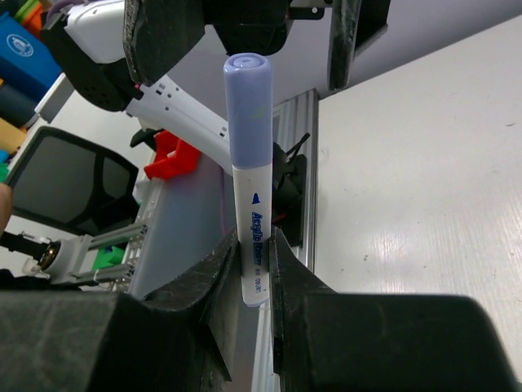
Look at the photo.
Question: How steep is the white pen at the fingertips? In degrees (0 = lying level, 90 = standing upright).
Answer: 54°

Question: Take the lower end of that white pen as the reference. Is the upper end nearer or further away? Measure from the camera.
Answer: Nearer

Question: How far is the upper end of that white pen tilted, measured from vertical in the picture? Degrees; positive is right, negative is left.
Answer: -2

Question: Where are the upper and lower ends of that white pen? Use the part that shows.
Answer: (249, 53) and (256, 305)

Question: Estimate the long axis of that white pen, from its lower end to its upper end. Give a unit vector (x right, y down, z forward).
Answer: x=-0.01, y=-0.74, z=-0.67

